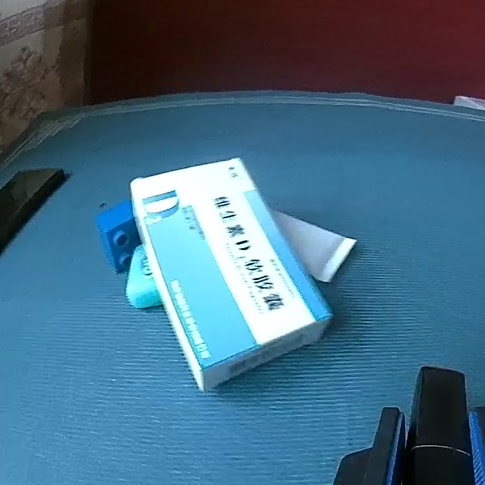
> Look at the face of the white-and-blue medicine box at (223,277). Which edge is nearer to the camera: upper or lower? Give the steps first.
Normal (right, down, forward): x=0.11, y=-0.64, z=-0.76
Result: The lower edge
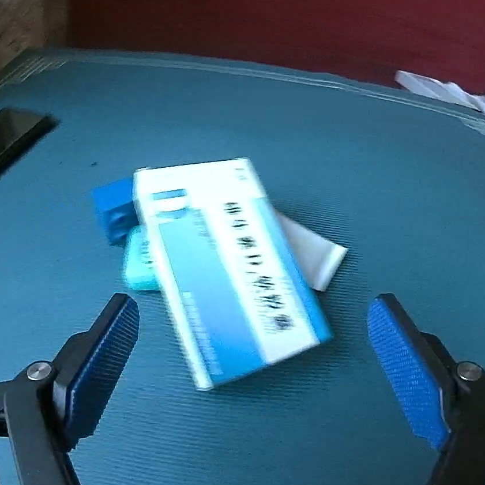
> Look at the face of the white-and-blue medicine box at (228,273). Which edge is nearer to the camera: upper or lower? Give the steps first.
Normal (right, down, forward): x=0.30, y=-0.46, z=-0.84
Result: The lower edge
